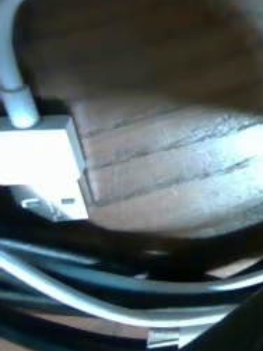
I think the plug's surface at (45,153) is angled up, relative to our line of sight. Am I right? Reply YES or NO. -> NO
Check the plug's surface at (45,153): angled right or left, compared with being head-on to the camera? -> left
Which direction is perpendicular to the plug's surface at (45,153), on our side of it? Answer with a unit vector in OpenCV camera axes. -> [-0.12, 0.64, -0.76]
